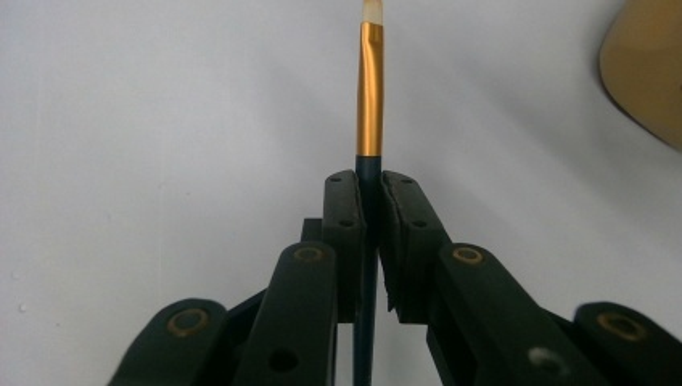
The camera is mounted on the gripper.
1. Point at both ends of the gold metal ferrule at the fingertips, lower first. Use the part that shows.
(369, 155) and (371, 23)
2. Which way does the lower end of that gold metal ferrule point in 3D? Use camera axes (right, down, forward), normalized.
x=-0.01, y=0.99, z=0.12
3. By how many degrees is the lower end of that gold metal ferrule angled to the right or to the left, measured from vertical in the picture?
1° to the left
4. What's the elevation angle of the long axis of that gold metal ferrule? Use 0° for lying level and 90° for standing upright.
7°
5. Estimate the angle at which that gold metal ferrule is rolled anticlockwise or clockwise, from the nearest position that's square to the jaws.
0°
